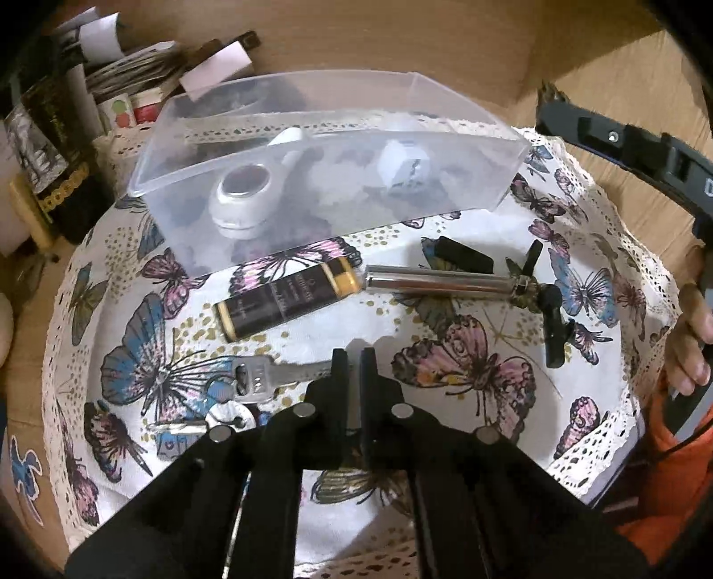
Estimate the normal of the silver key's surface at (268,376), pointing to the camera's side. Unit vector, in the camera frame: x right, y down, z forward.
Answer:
x=0.13, y=-0.57, z=-0.81
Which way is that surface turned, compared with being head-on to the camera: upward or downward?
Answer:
Upward
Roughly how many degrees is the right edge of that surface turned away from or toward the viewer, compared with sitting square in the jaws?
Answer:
Away from the viewer by 7 degrees
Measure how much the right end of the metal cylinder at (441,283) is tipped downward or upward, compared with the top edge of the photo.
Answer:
Downward by 5 degrees
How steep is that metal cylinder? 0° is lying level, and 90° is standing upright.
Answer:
2 degrees
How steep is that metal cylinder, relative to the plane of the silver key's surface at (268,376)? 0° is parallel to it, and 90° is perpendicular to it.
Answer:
1 degree
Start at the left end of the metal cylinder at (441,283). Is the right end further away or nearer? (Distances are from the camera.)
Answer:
Further away
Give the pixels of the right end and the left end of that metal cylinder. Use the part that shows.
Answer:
(516,290) and (365,277)
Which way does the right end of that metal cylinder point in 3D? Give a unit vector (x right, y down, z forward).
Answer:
x=0.99, y=0.07, z=0.13
